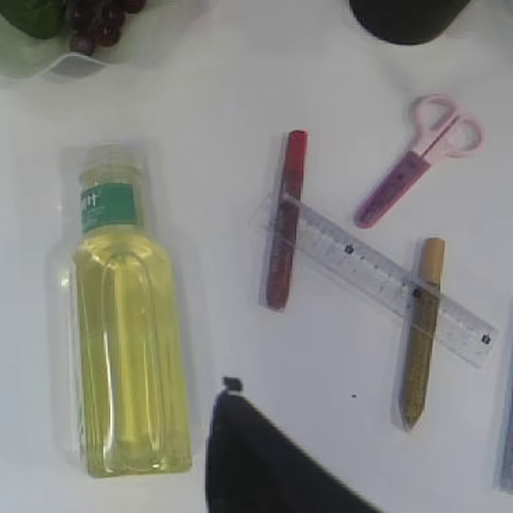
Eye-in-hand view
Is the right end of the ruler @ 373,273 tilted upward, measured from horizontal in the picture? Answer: No.
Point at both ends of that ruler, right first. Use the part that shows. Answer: 491,354 and 268,201
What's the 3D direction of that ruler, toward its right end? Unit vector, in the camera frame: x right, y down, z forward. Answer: [0.80, 0.59, 0.03]
